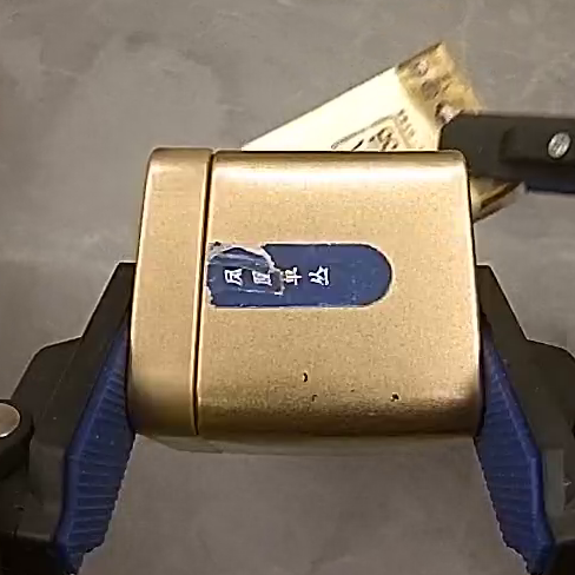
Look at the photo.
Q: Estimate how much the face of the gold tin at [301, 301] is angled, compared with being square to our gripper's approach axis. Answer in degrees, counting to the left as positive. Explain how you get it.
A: Normal (right, down, forward): [-0.02, -0.24, -0.97]
Fingers: [0.01, -0.51, 0.86]
Result: 1
